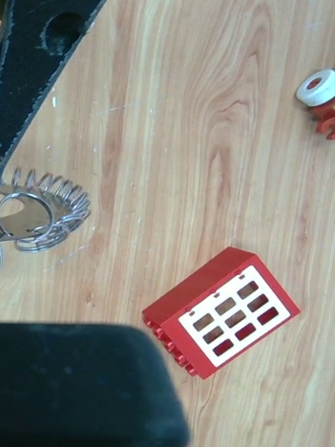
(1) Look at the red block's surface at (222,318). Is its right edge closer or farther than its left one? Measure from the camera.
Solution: Farther.
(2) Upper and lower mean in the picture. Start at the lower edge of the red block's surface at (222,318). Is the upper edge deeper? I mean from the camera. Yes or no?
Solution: No.
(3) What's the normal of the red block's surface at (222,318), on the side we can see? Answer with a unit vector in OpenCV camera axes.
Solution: x=0.47, y=0.14, z=-0.87
